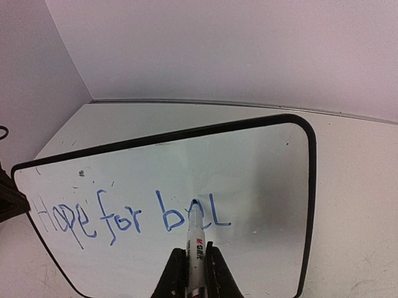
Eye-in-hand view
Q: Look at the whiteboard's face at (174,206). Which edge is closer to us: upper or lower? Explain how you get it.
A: Normal (right, down, forward): (-0.12, 0.28, -0.95)
Result: The upper edge.
